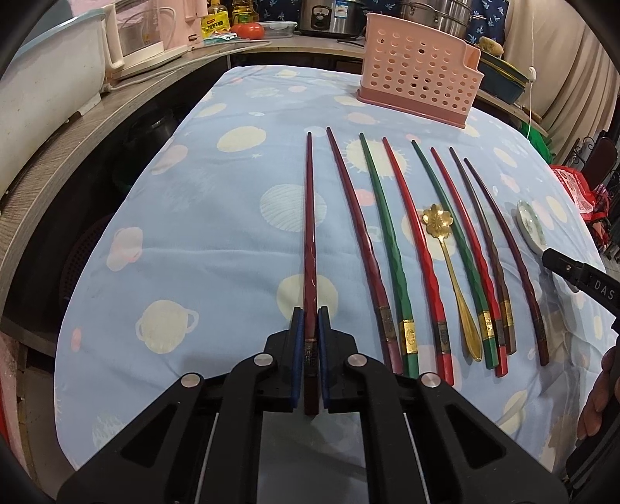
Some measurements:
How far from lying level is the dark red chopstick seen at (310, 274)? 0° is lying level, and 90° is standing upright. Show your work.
Ends: upper (308, 132); lower (311, 415)
Axis, lower to upper (right, down, forward): [-0.01, -0.82, 0.57]
Up: [0.04, -0.54, -0.84]
Result: 2 degrees
